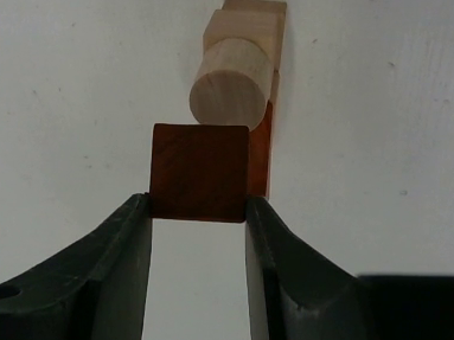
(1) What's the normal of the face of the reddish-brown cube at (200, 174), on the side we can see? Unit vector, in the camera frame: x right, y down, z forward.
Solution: (-0.04, -0.02, -1.00)
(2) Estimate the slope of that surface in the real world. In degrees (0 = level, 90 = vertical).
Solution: 40 deg.
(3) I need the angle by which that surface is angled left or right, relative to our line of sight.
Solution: Left by 6 deg.
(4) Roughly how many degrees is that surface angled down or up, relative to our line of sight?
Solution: Up by 1 deg.
